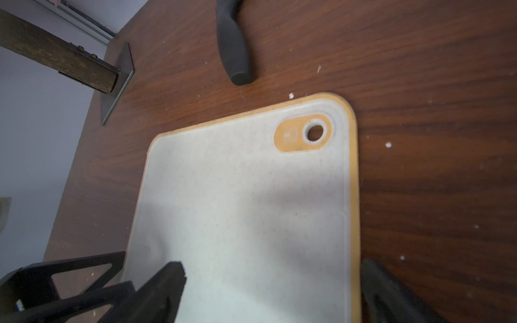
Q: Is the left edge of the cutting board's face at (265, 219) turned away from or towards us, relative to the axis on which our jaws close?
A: away from us
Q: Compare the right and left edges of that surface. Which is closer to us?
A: the right edge
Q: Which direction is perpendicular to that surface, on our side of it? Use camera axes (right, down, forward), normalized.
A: (-0.55, -0.23, -0.80)
